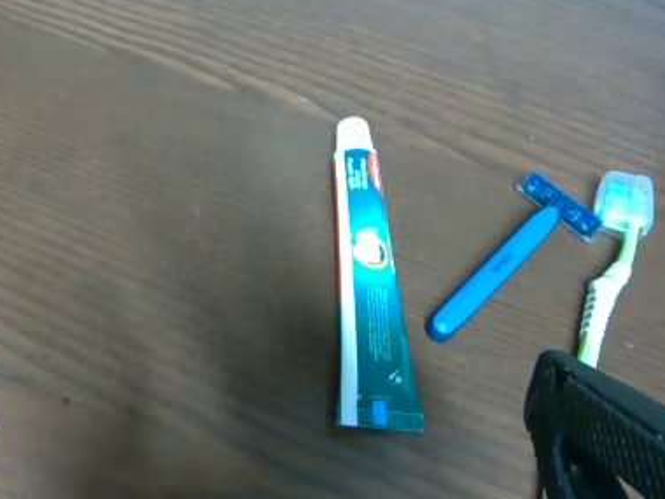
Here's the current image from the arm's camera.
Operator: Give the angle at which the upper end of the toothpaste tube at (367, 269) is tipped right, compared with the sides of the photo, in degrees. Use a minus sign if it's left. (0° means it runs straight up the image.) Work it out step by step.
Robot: Ends: upper (352, 117); lower (383, 432)
Result: -6
